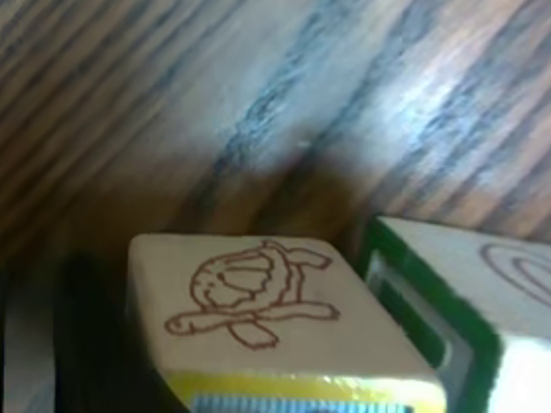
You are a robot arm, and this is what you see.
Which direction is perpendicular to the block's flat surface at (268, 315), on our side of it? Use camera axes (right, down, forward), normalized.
x=0.17, y=-0.86, z=-0.48
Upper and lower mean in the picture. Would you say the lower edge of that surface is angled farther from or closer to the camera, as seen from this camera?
closer
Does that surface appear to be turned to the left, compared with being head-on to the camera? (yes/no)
no
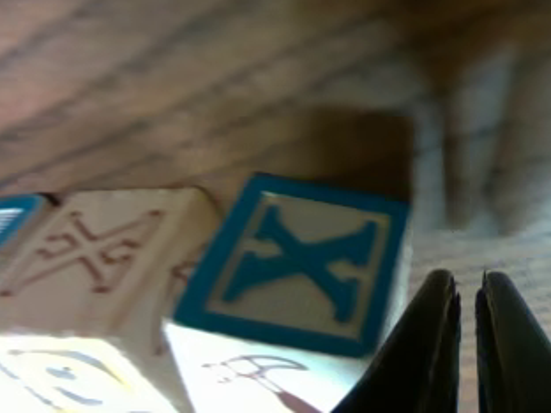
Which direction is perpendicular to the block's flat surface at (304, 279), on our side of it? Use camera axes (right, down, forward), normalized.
x=-0.12, y=-0.62, z=-0.78
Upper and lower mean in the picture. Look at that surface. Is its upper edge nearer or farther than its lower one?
farther
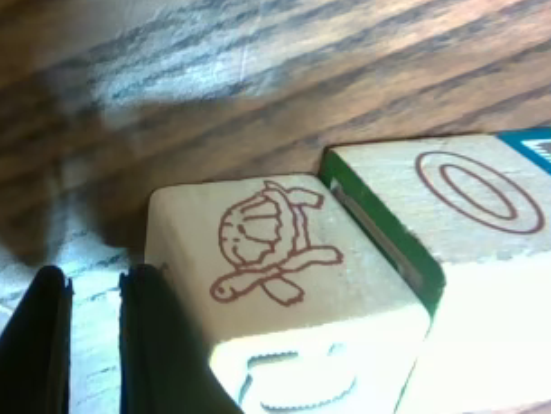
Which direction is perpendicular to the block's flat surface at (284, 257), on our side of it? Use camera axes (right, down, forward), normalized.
x=0.18, y=-0.77, z=-0.62
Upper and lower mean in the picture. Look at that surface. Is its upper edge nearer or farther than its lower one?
farther
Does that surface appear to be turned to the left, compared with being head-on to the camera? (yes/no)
no
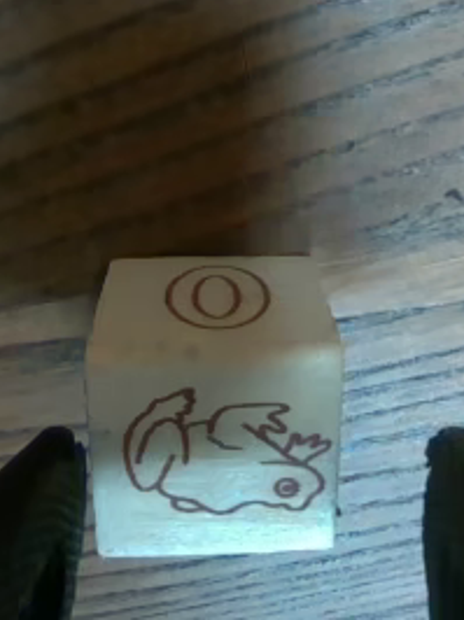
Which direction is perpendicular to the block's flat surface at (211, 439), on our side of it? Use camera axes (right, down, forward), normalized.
x=0.02, y=0.38, z=-0.92
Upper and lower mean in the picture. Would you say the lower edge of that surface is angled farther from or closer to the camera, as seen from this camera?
farther
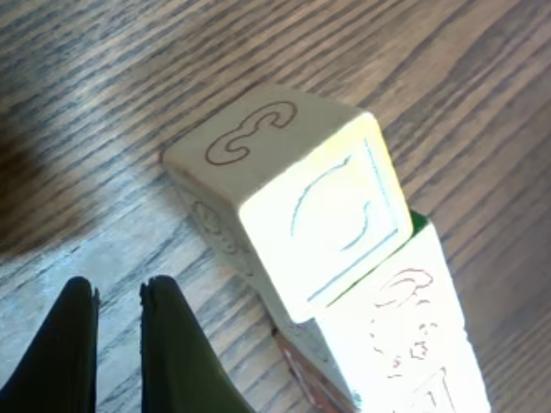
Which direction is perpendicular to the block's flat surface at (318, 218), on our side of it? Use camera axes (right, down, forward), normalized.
x=0.56, y=0.36, z=-0.74
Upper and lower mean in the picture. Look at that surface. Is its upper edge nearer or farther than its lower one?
nearer
